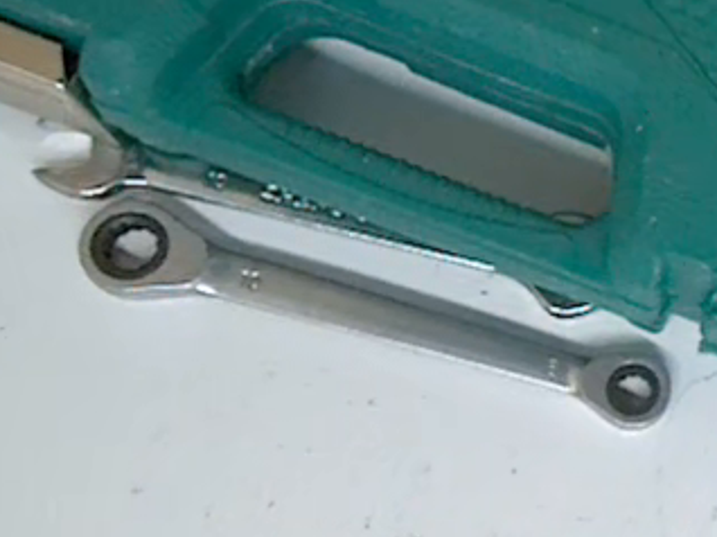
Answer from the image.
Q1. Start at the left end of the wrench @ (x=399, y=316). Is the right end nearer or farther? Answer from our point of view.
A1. Nearer.

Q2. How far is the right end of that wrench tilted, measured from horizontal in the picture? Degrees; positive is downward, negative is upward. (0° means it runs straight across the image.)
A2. 16

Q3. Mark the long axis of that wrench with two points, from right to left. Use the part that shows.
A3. (x=669, y=395) and (x=84, y=224)

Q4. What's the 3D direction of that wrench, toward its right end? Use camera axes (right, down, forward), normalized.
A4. x=0.93, y=0.30, z=-0.21

